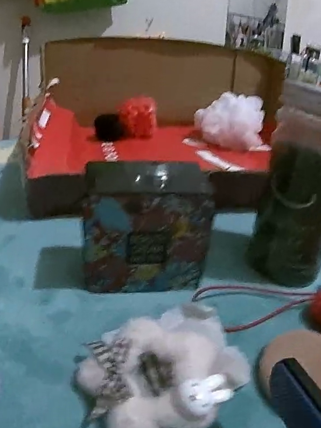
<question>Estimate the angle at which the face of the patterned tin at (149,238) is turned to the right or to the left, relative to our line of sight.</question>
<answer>Right by 8°</answer>
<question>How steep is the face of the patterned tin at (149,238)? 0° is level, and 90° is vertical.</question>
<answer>88°</answer>
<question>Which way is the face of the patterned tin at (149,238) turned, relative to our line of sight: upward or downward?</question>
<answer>Down</answer>
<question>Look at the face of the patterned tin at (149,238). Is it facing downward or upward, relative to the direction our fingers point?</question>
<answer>Down</answer>
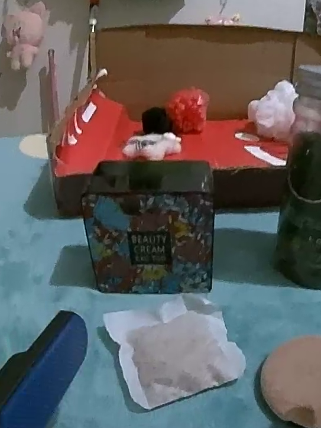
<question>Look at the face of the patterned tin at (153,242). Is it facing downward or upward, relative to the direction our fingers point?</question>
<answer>Down</answer>
